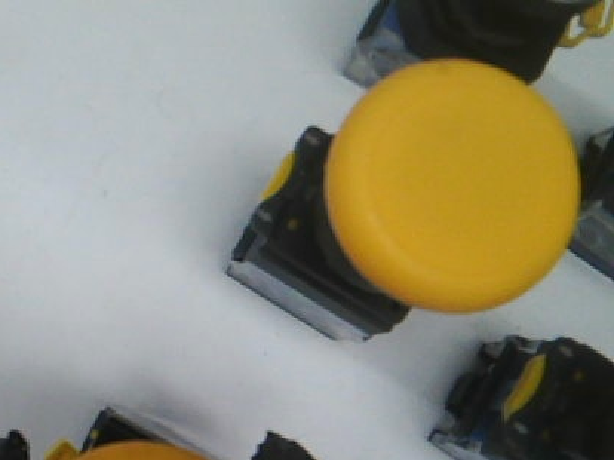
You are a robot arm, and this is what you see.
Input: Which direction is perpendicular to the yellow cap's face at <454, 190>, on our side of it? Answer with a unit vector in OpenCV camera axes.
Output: (0.25, -0.18, -0.95)
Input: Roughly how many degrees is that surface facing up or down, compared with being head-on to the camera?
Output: 14° up
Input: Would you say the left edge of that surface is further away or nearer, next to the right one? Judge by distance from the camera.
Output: nearer
